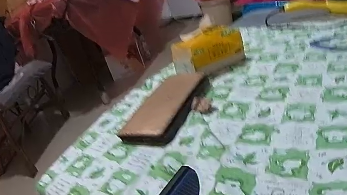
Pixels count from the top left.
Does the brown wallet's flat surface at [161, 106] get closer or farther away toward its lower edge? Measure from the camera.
Closer
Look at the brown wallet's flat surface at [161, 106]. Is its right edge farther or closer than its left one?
Closer
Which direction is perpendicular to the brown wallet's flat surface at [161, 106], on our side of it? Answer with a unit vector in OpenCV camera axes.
(-0.31, -0.85, -0.43)
